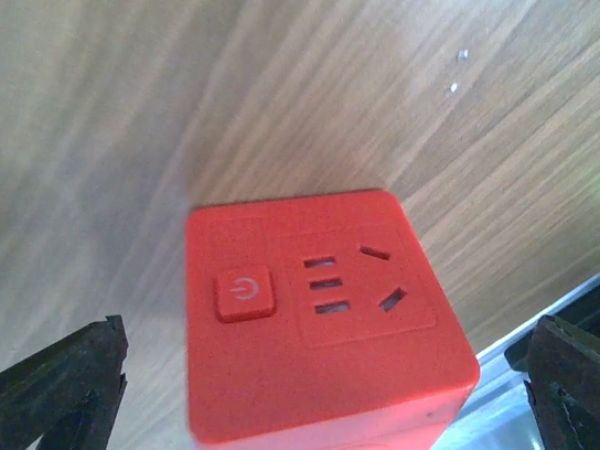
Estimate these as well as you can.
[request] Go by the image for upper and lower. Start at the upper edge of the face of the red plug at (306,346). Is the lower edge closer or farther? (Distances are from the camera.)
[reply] closer
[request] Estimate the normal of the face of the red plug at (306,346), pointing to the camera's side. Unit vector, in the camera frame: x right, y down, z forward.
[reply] (0.03, -0.68, -0.73)
